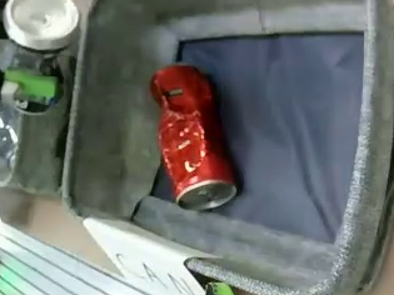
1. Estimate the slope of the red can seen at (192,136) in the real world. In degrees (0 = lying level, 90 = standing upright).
3°
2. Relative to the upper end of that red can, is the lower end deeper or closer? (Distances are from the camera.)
Closer
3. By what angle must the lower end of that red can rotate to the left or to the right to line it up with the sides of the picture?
Turn it to the left by 13°
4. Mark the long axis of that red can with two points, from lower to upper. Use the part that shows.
(208,209) and (174,65)
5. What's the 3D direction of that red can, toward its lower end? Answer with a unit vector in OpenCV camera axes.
[0.21, 0.92, -0.35]
